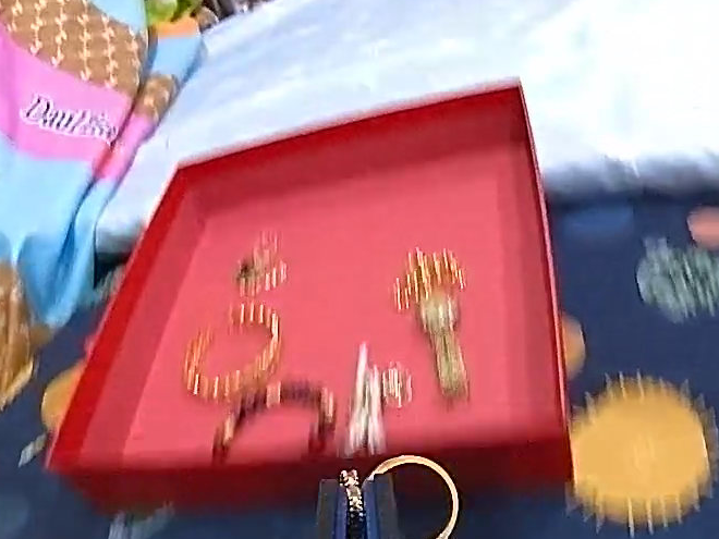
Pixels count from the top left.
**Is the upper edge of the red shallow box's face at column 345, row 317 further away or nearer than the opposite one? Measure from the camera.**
further away

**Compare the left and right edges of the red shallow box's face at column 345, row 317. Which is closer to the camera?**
the right edge

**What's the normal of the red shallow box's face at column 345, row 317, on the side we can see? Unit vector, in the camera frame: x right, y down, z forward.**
[-0.32, -0.70, -0.64]

